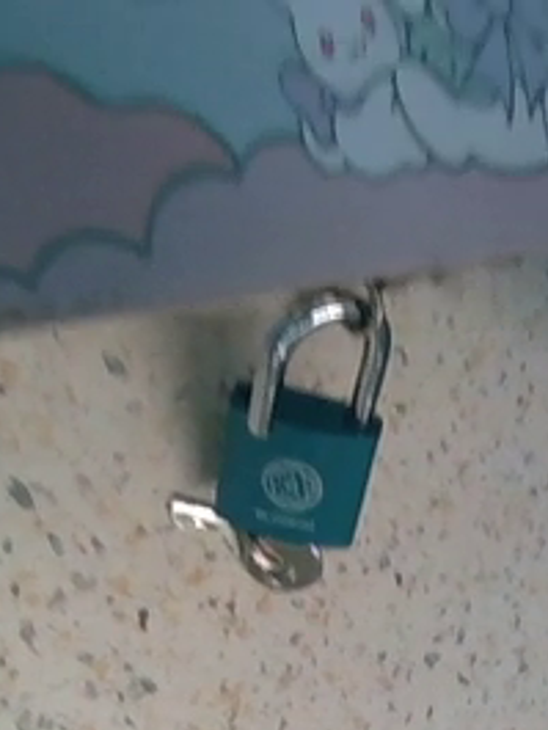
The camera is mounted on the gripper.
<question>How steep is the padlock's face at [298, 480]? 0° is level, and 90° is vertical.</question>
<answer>45 degrees</answer>
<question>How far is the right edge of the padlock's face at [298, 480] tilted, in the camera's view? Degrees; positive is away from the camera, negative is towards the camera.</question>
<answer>2</answer>
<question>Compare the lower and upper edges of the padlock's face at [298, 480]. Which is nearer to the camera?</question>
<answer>The upper edge</answer>
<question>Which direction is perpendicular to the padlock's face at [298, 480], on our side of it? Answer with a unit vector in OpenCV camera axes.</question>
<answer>x=0.01, y=0.42, z=-0.91</answer>
